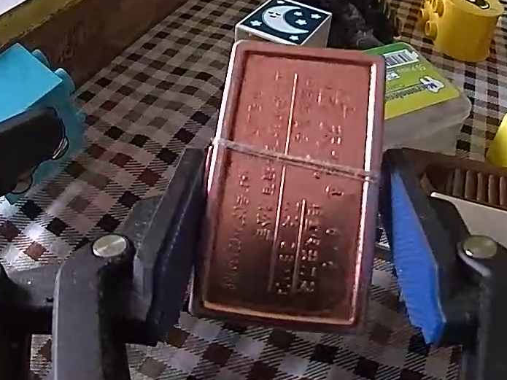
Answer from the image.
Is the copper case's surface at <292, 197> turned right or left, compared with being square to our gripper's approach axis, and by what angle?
Left by 3 deg
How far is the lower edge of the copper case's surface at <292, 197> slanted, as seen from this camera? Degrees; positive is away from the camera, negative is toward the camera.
-8
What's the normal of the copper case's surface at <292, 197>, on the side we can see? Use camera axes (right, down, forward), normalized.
x=-0.11, y=-0.16, z=-0.98
